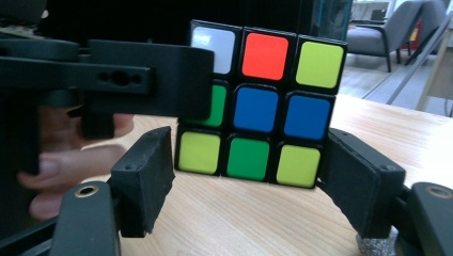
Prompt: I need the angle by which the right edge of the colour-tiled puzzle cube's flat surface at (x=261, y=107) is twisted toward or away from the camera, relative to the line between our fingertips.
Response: away by 8°

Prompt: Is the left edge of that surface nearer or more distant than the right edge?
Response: nearer

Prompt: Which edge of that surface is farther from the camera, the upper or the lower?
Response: lower

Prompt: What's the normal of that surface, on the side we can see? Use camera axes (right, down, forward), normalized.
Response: (0.14, 0.23, -0.96)

